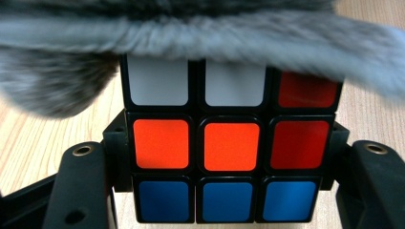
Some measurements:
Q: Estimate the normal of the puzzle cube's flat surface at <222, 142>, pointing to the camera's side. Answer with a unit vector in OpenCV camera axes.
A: x=0.00, y=0.29, z=-0.96
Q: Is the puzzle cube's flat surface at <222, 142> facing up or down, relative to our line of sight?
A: Down
